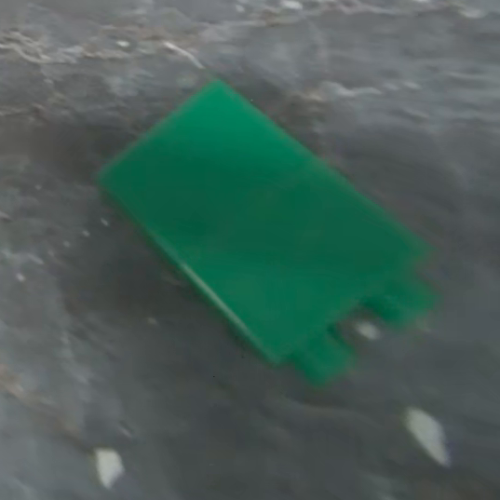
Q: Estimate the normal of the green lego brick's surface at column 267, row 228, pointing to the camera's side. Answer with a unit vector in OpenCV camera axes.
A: x=0.13, y=-0.15, z=-0.98
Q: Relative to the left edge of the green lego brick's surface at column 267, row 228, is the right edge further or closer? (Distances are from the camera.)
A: further
